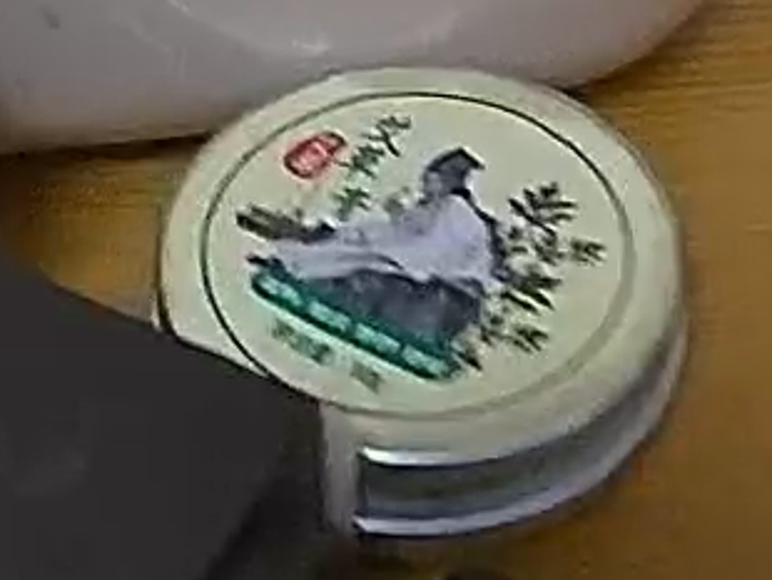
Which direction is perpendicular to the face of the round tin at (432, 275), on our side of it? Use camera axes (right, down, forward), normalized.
[0.00, -0.63, -0.78]
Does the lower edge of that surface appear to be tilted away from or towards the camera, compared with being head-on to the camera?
Towards.
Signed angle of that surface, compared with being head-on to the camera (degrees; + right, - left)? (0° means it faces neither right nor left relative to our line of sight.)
1
